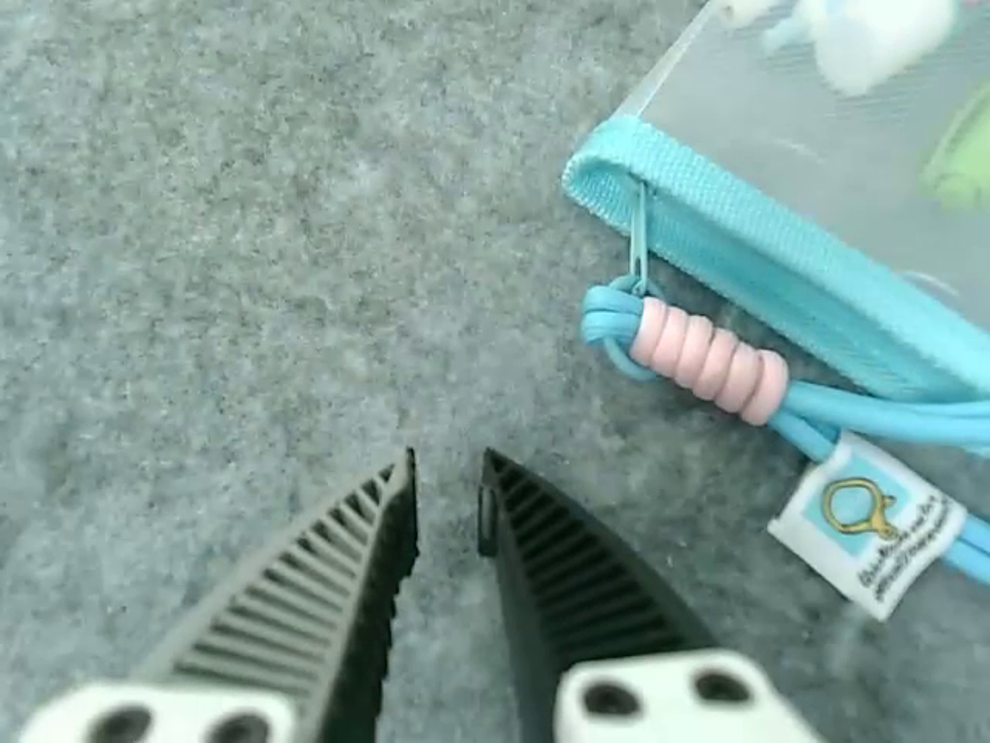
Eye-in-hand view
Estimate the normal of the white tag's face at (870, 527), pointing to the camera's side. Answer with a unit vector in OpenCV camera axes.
x=-0.09, y=-0.21, z=-0.97
